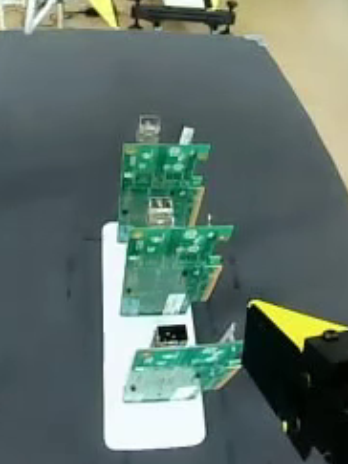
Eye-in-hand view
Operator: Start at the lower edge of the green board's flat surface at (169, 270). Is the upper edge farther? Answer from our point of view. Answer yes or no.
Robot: No
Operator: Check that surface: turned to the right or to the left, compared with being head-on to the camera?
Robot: Right
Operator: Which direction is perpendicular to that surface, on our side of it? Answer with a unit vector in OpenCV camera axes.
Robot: (0.12, 0.79, -0.60)
